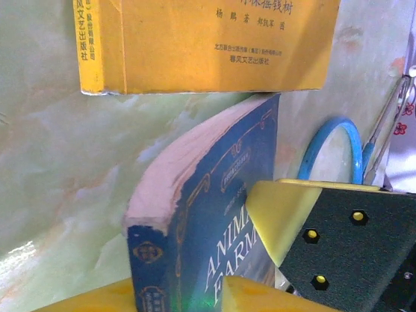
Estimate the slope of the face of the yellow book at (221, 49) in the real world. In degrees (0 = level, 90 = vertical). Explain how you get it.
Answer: Normal (right, down, forward): x=0.74, y=0.22, z=-0.63
Up: x=0.73, y=0.19, z=-0.65
Result: 2°
